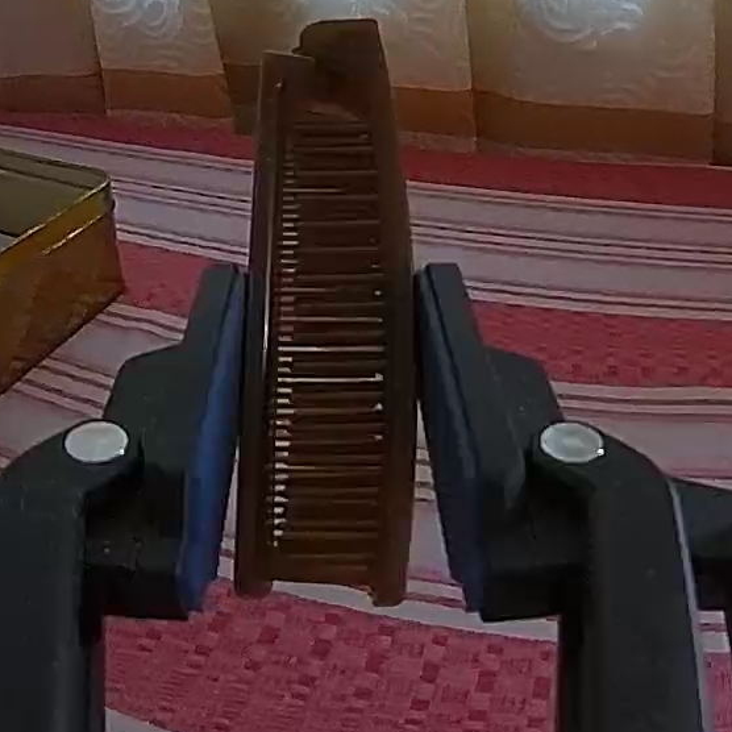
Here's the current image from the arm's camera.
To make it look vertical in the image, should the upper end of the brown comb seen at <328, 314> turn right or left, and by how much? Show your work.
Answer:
Ends: upper <322, 20>; lower <334, 604>
Result: Turn it 1 degree right
